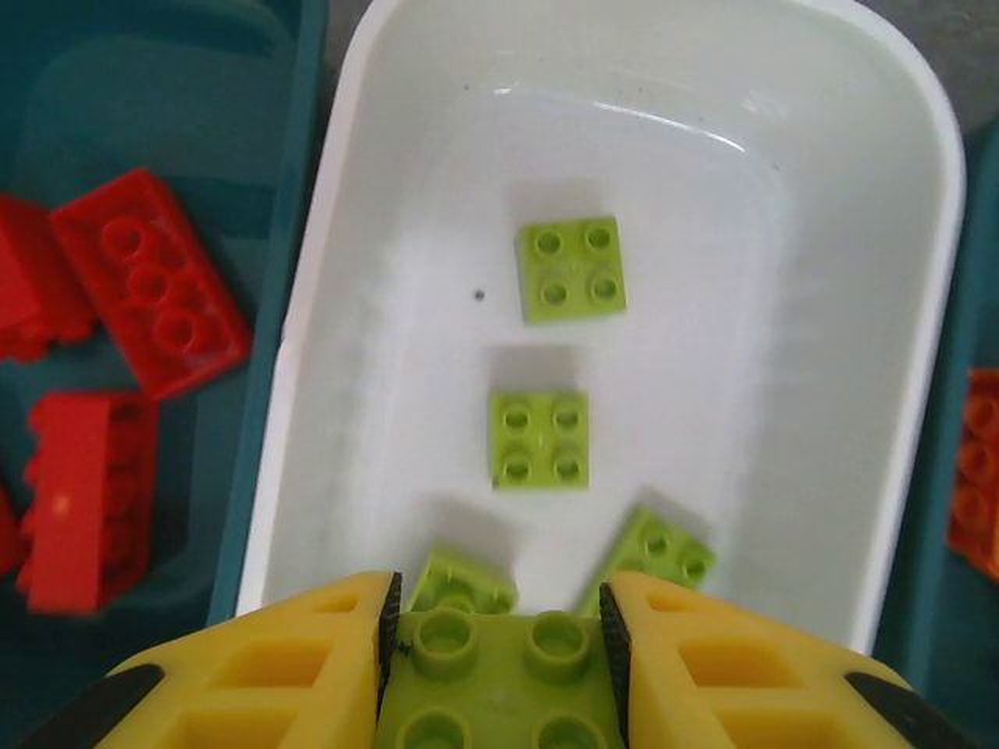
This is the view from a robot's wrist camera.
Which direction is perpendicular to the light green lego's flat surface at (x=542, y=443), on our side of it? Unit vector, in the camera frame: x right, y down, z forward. x=-0.01, y=0.05, z=-1.00
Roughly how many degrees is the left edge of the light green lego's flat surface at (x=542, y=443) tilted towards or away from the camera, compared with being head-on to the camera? 4 degrees towards
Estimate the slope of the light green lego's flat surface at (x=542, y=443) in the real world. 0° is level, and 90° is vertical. 5 degrees
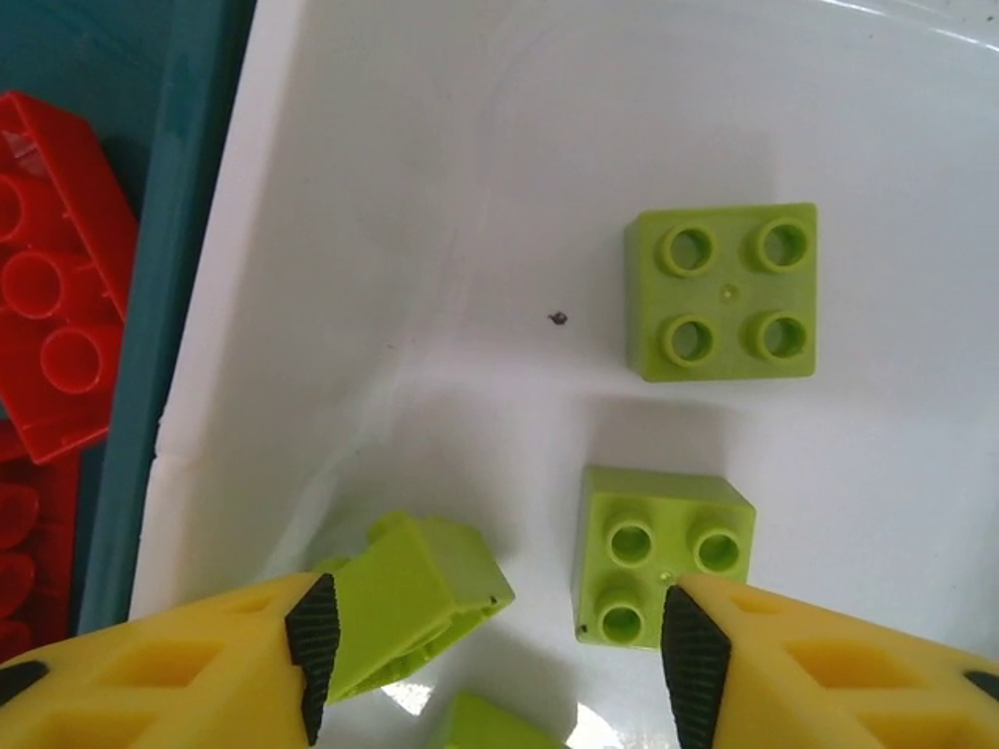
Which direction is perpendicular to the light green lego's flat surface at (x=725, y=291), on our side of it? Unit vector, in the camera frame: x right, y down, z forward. x=-0.08, y=0.15, z=-0.99
